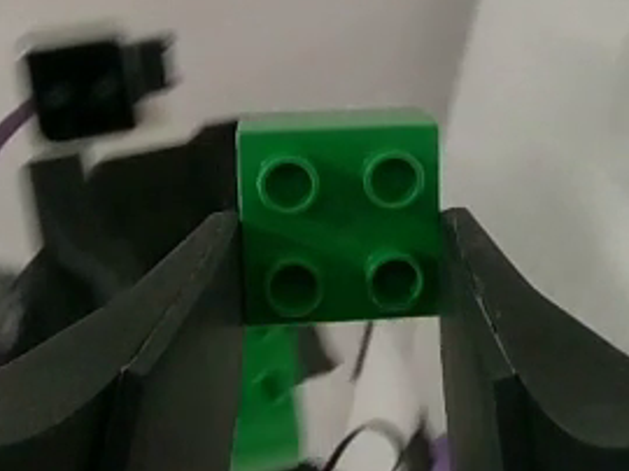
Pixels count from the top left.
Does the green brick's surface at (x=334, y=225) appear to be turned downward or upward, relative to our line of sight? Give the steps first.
Normal (right, down, forward): (-0.01, 0.19, -0.98)
Result: Down.
